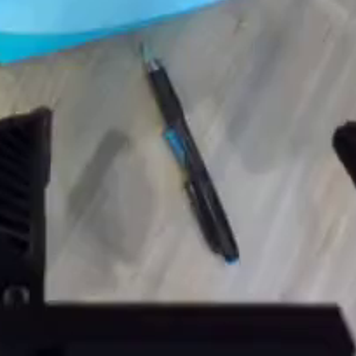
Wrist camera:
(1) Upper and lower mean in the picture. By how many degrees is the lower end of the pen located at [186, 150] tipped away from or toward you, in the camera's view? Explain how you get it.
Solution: Ends: lower [230, 263]; upper [145, 45]
Axis, upper to lower (right, down, forward): [0.34, 0.93, 0.15]
Result: 7 degrees away
